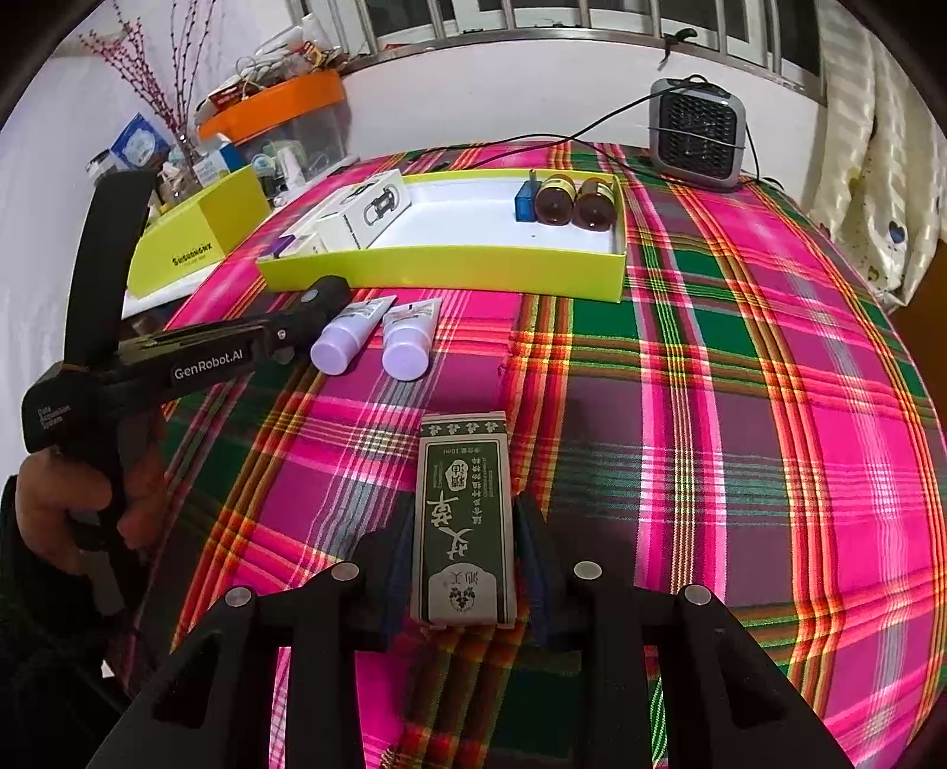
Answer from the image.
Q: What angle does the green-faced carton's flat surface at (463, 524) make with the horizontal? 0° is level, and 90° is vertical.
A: 6°
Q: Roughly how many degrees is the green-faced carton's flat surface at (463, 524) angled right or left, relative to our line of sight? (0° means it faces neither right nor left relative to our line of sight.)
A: 4° left
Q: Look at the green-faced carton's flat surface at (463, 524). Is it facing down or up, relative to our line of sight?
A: up
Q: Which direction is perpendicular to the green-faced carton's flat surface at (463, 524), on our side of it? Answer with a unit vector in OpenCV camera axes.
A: (-0.04, -0.63, -0.78)
